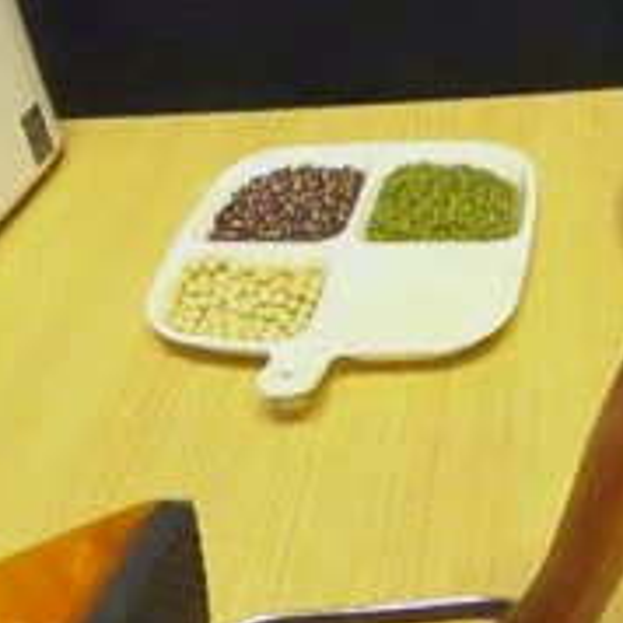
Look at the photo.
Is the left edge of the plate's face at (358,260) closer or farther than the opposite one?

farther

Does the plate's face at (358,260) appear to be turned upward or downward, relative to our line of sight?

upward

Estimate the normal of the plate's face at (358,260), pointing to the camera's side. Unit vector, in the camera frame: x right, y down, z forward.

(-0.20, -0.74, -0.64)

